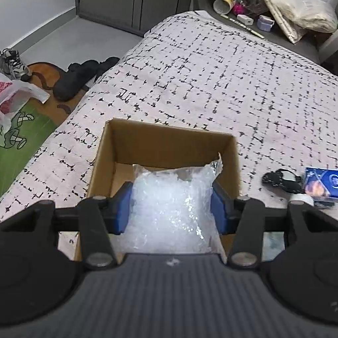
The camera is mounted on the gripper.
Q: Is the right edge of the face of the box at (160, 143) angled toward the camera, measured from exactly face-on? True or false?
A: true
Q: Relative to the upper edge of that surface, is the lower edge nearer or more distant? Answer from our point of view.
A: more distant
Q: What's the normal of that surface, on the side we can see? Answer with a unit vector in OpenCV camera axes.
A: [-0.07, 0.82, -0.57]
